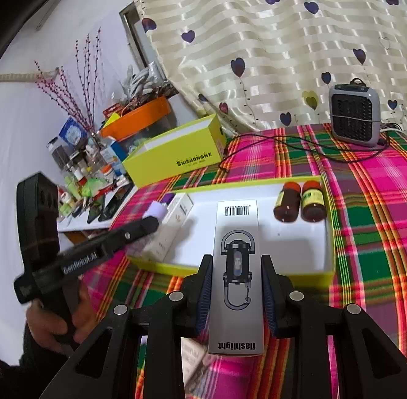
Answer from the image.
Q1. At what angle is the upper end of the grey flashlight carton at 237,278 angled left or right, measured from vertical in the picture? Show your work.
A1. Ends: upper 239,199; lower 235,356
Result: Right by 1 degree

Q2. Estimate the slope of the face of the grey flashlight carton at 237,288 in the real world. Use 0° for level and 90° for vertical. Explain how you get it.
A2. Normal (right, down, forward): x=-0.21, y=-0.66, z=-0.72
Up: x=-0.40, y=-0.74, z=-0.54
Result: 16 degrees

